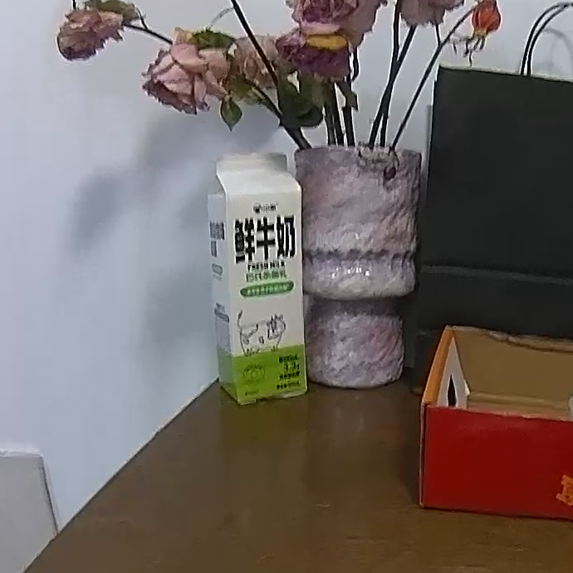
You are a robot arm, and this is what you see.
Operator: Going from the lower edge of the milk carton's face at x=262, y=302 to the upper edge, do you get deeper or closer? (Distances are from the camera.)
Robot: Closer
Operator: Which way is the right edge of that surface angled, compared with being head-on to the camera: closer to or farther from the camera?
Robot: Farther from the camera
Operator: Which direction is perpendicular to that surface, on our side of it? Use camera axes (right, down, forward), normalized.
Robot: x=0.33, y=0.12, z=-0.94
